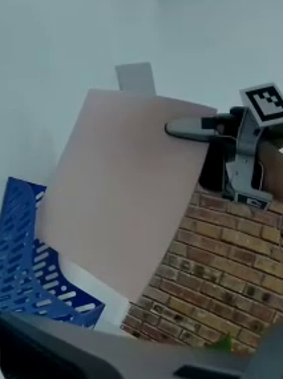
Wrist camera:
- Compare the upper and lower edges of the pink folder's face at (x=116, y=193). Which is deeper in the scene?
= upper
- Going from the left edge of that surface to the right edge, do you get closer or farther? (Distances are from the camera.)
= closer
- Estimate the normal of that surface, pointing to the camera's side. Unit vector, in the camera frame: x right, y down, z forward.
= (-0.10, -0.25, -0.96)
